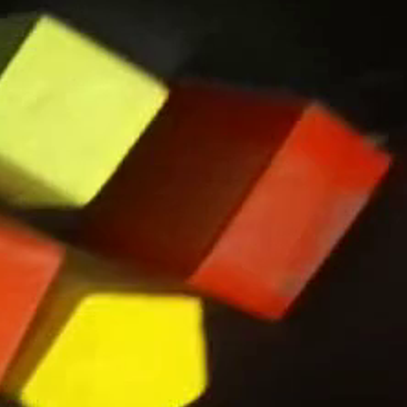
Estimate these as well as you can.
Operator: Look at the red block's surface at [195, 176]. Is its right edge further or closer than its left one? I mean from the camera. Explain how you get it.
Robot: Normal (right, down, forward): [-0.66, -0.36, -0.66]
Result: closer
